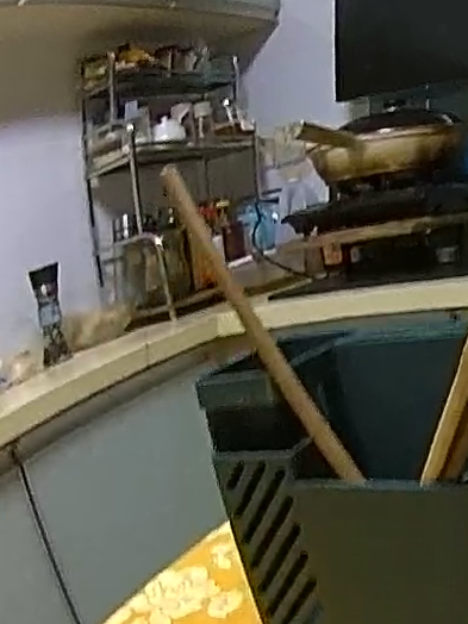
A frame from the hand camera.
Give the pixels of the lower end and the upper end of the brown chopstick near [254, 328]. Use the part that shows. [356, 485] and [163, 169]
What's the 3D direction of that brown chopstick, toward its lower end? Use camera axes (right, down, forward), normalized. [0.55, 0.83, -0.13]
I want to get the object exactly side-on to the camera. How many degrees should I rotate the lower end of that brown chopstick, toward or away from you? Turn it 6° away from me.
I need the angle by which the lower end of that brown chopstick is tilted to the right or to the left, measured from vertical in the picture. 31° right.
